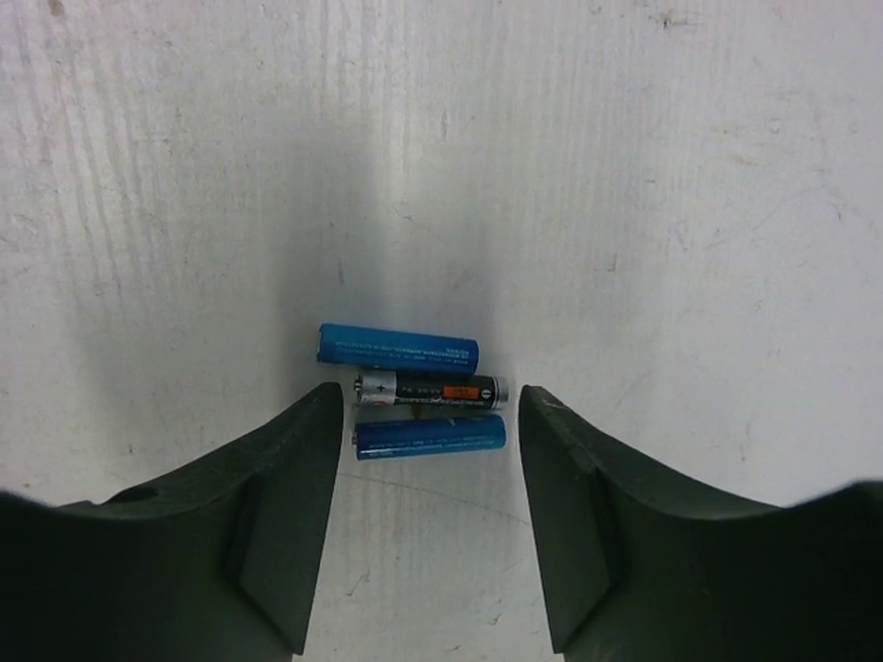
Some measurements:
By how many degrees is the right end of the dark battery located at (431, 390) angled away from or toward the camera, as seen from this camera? away from the camera by 16 degrees
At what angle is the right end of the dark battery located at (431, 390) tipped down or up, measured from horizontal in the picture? down by 3 degrees
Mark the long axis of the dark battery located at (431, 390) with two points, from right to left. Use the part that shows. (508, 394) and (353, 385)
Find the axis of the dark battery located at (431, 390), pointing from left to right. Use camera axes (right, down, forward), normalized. [0.96, 0.09, 0.28]
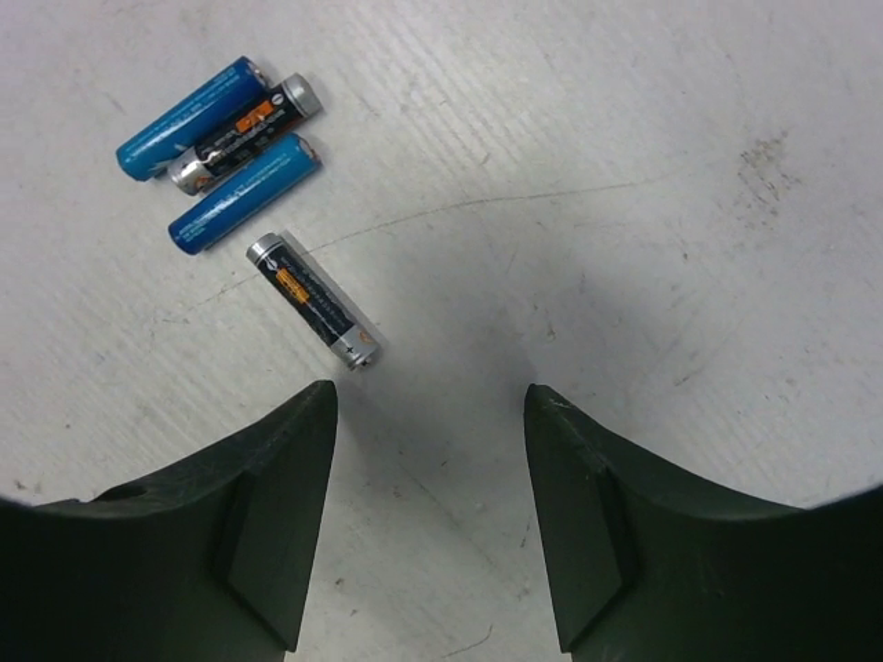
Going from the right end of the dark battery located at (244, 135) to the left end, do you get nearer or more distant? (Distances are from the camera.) more distant
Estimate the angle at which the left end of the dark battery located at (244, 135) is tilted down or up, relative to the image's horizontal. down by 35 degrees
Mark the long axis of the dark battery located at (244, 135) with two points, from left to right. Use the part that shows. (175, 184) and (311, 88)
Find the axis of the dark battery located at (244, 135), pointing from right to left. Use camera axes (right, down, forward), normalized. [-0.85, 0.49, 0.17]
